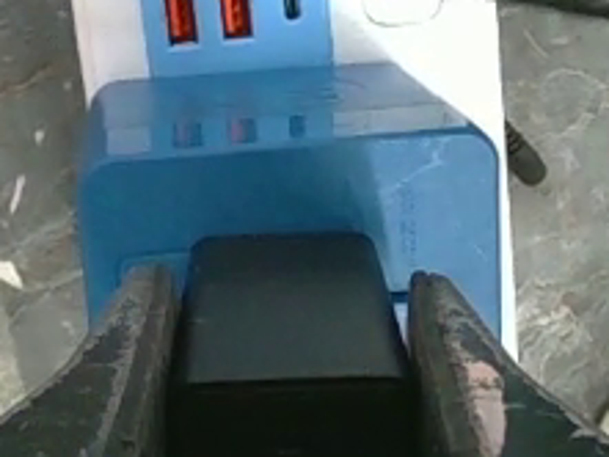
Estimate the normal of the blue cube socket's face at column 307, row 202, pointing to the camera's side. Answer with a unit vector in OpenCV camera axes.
(0.15, 0.23, -0.96)
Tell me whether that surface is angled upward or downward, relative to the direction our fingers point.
up
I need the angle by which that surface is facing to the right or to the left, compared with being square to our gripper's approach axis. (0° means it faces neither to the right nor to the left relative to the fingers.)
right by 12 deg
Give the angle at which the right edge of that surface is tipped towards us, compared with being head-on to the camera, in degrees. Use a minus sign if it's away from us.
-9
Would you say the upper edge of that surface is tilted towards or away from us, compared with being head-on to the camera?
towards
